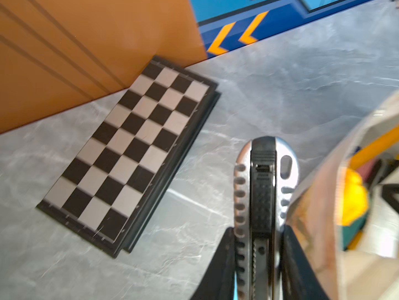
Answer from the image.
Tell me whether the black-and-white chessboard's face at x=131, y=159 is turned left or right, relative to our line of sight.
left
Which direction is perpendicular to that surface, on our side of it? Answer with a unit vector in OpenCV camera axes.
(-0.27, -0.25, -0.93)
